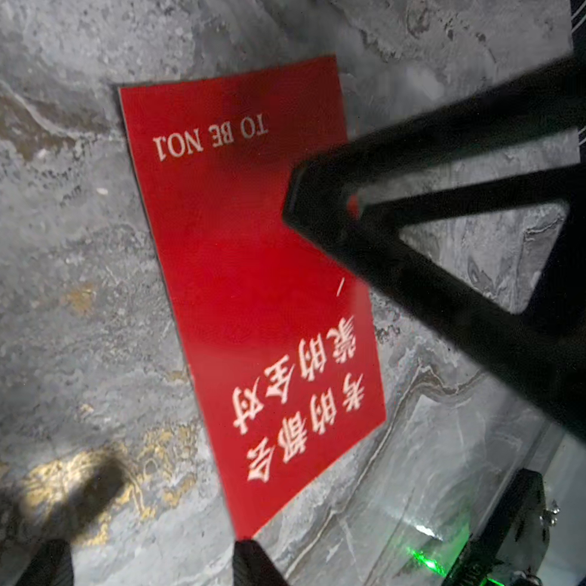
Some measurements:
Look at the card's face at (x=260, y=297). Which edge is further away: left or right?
right
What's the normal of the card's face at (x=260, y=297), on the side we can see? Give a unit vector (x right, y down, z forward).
(0.76, 0.00, -0.65)
